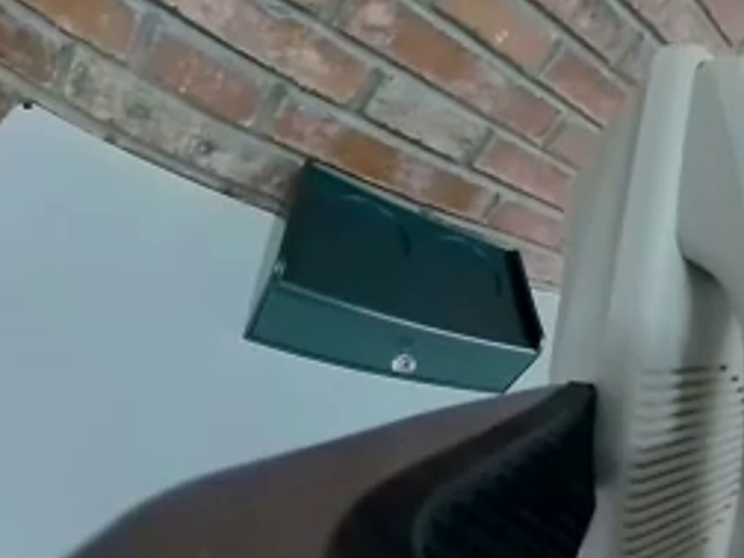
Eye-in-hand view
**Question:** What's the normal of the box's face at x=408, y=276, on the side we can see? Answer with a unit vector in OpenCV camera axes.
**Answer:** x=0.41, y=-0.62, z=-0.67

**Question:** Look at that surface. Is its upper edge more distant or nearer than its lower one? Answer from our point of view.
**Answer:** more distant

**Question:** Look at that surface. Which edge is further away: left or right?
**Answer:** the right edge

